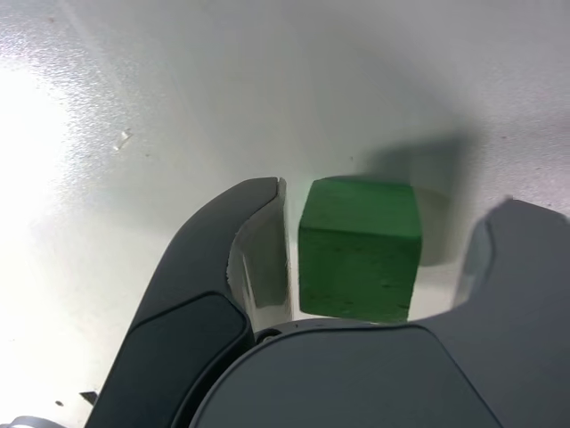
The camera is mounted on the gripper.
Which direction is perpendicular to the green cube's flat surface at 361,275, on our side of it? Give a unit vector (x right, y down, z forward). (-0.18, 0.41, -0.89)
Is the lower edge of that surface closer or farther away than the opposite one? farther away
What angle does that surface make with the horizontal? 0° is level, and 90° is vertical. 7 deg
